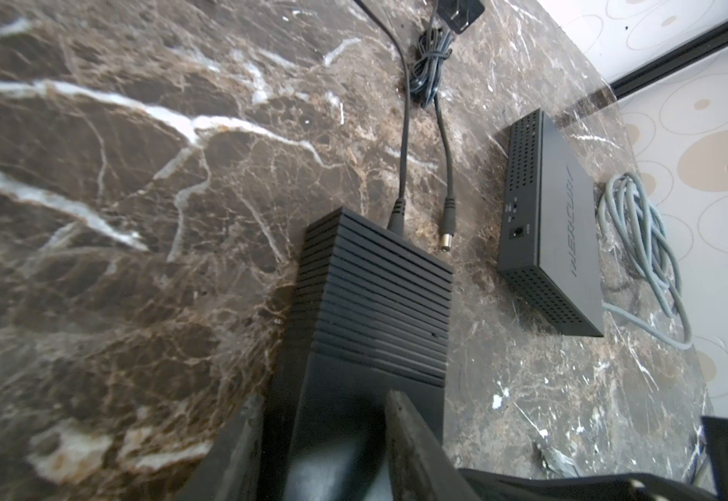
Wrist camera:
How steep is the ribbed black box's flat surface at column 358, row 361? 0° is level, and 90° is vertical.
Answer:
3°
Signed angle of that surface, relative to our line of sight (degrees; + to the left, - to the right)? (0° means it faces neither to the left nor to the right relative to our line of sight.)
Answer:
-35
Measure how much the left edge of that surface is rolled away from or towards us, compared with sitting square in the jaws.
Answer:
28° towards
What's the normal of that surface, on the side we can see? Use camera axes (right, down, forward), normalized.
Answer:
(0.59, -0.22, -0.78)
